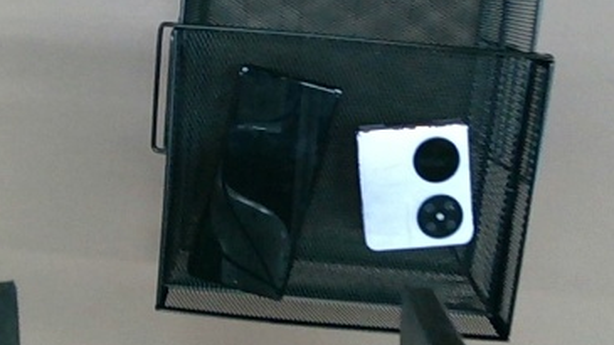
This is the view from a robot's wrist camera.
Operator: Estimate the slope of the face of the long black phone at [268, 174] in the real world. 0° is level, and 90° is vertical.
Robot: 2°
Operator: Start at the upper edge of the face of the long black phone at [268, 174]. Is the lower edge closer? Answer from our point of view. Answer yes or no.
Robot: No
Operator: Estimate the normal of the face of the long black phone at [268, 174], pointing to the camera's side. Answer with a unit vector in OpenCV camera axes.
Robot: x=0.02, y=0.29, z=-0.96
